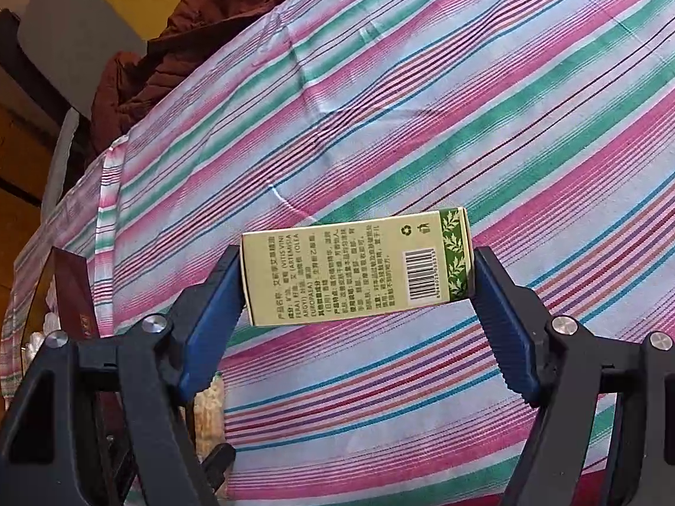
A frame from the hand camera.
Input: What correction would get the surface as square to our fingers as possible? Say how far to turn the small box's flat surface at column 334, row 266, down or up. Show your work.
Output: Normal (right, down, forward): [-0.01, -0.02, -1.00]
Fingers: [0.05, -0.51, 0.86]
Result: Turn it 32° down
